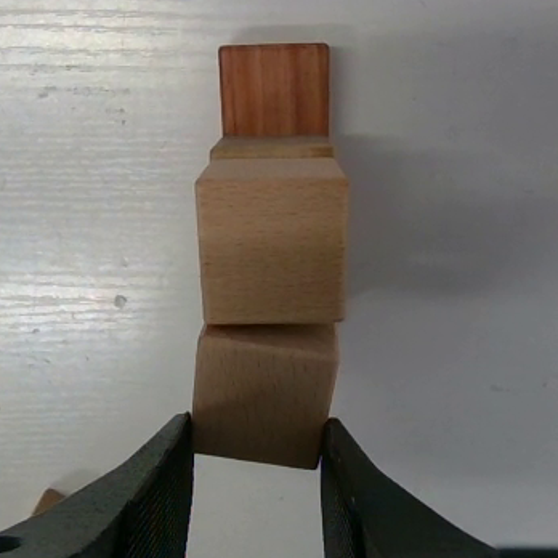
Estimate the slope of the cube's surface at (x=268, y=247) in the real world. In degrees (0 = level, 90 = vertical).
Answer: 1 degree
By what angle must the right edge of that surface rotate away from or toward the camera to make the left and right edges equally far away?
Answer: turn it 2 degrees away from the camera
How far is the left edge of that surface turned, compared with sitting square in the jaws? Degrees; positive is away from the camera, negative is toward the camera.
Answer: 1
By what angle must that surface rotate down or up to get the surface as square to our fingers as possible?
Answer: turn it 27 degrees down
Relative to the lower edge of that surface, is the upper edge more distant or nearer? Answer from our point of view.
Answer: nearer
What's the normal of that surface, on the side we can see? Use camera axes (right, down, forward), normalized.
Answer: [-0.03, 0.29, -0.96]
